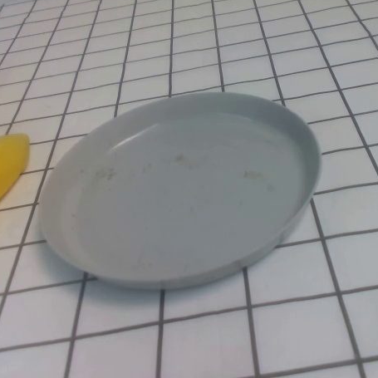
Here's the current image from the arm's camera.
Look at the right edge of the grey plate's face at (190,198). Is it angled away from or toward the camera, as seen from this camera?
toward the camera
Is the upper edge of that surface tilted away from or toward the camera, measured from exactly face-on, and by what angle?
away from the camera by 49°
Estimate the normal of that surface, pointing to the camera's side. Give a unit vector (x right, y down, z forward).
x=-0.21, y=-0.75, z=-0.63
